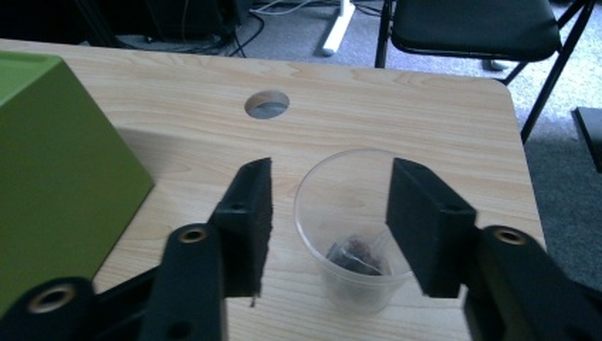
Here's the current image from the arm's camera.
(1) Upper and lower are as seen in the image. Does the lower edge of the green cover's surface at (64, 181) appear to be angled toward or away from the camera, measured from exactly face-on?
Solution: Away from the camera.
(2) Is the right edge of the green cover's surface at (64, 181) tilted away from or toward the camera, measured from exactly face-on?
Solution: Away from the camera.
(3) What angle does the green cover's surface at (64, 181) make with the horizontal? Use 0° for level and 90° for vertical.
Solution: 90 deg.
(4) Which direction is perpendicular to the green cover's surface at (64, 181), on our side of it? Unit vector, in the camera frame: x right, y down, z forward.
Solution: (0.97, 0.14, -0.21)
